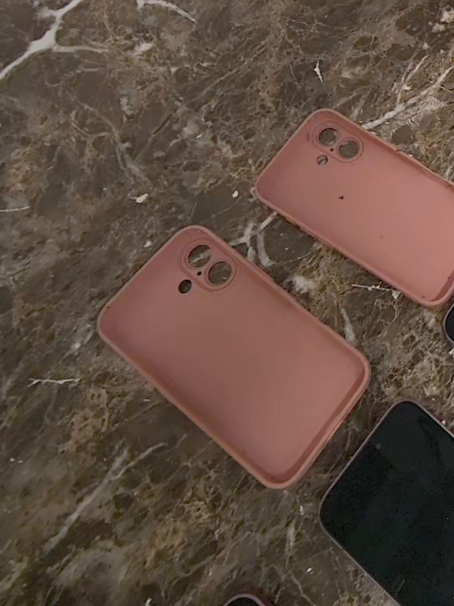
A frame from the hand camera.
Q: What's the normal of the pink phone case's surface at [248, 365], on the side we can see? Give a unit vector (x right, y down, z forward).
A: [-0.38, -0.22, -0.90]
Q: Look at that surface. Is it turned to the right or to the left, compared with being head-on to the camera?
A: Left
